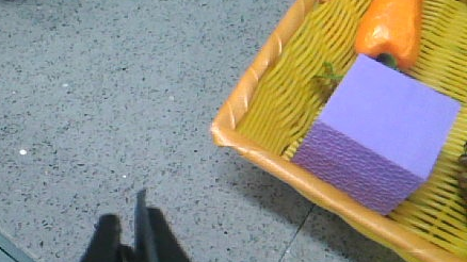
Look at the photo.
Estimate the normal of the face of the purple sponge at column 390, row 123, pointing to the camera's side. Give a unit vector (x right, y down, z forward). x=0.22, y=-0.51, z=-0.83
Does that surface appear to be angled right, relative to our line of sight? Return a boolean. true
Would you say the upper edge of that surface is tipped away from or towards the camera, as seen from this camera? away
